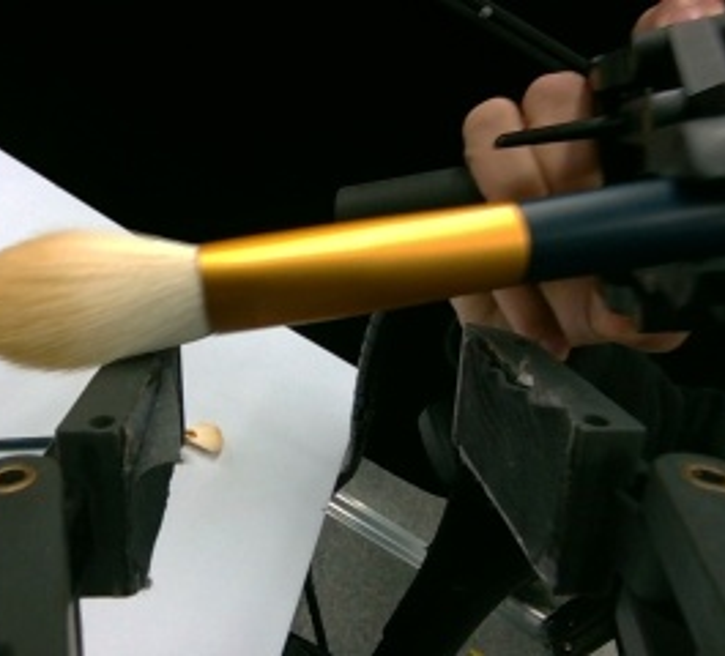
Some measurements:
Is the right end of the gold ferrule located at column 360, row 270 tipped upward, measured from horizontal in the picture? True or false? true
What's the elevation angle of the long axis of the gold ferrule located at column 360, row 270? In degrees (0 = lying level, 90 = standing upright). 37 degrees
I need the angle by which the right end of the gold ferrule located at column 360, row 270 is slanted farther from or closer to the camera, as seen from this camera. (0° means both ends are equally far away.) farther by 3 degrees
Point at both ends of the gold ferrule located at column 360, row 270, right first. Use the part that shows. column 528, row 243 and column 203, row 295
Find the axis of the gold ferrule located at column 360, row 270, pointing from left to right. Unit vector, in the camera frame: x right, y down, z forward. (0.99, -0.15, 0.04)
